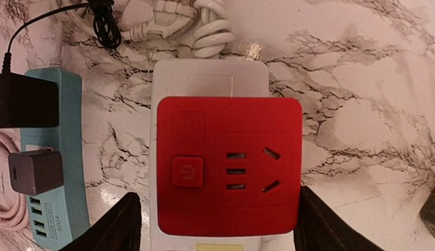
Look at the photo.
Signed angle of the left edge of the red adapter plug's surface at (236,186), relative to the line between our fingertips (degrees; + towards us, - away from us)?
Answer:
0
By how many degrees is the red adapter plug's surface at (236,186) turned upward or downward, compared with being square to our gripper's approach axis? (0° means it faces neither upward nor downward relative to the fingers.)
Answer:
35 deg up.
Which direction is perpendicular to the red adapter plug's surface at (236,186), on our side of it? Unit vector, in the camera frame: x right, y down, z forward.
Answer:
(0.02, 0.01, -1.00)
